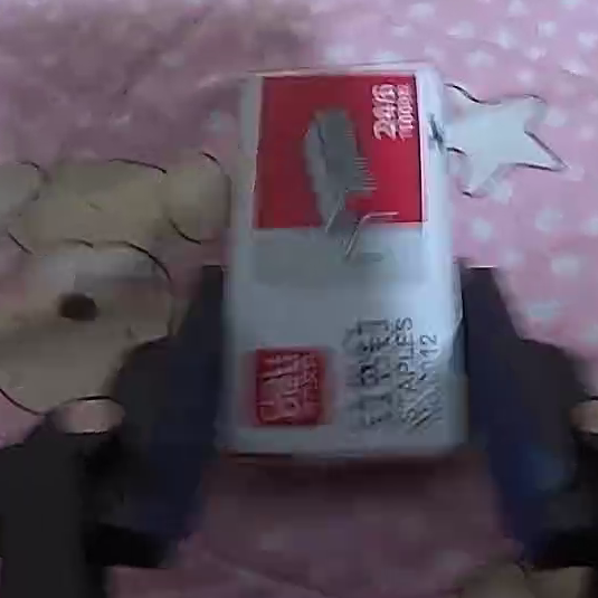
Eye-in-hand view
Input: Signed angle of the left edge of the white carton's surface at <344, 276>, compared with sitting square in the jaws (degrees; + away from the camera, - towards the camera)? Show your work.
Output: Normal (right, down, forward): (-0.12, -0.23, -0.97)
Line between the fingertips: (1.00, 0.01, -0.05)
Result: 4
